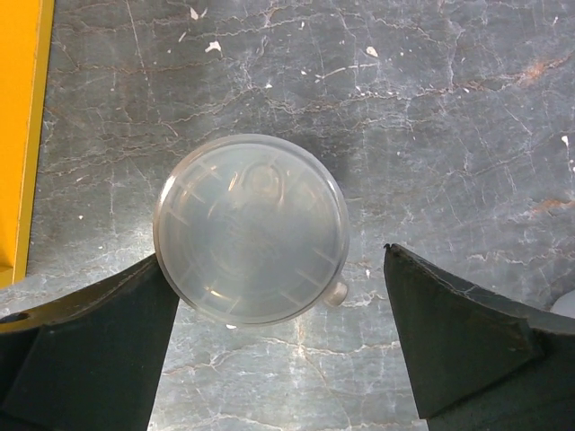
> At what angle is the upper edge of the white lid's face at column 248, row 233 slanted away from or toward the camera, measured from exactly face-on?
9 degrees toward.
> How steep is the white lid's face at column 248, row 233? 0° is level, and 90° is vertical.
0 degrees.
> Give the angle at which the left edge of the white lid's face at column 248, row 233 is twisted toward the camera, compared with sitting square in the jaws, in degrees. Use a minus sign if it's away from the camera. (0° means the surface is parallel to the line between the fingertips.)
2
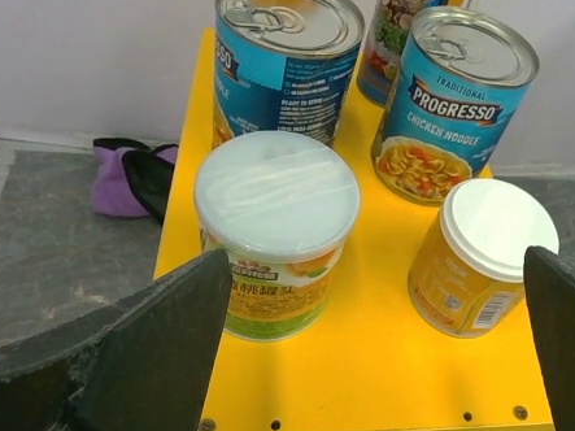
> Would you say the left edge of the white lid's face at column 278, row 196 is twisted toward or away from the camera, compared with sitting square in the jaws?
Toward.
